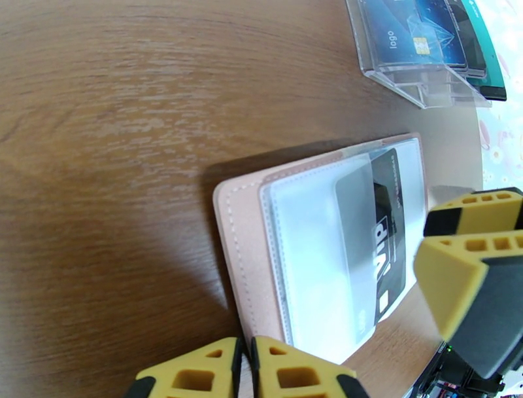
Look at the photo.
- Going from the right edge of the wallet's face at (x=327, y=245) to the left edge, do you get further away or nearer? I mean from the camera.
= Nearer.
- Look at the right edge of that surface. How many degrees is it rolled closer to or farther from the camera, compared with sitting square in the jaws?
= Farther from the camera by 33°.
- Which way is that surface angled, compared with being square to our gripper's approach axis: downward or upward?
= Upward.
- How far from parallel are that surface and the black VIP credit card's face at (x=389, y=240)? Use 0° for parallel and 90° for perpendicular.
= 2°.
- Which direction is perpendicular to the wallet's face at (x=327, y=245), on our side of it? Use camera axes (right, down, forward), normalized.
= (0.58, 0.03, -0.81)
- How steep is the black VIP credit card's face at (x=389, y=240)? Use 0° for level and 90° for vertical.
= 2°.
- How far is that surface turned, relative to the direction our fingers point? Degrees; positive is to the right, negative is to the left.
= 36
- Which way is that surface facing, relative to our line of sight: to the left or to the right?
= To the right.
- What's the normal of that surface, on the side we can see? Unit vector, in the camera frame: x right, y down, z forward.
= (0.60, 0.05, -0.80)
